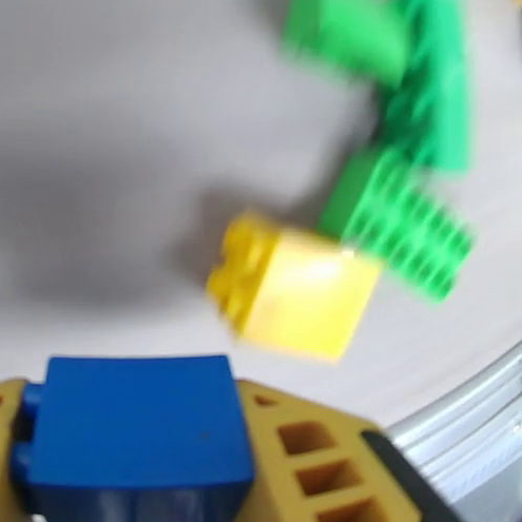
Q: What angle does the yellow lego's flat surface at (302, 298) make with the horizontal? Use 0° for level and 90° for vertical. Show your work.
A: Normal (right, down, forward): x=0.32, y=0.30, z=-0.90
Up: x=0.34, y=0.29, z=-0.89
Result: 1°
